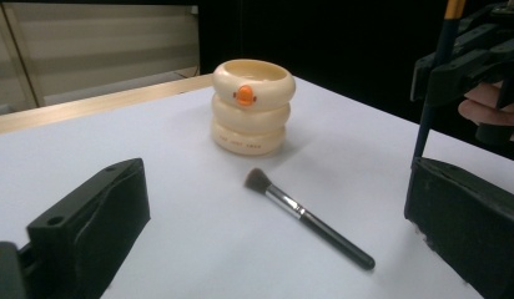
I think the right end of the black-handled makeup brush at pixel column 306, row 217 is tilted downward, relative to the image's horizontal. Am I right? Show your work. Ends: right column 374, row 267; left column 248, row 174
Result: Yes.
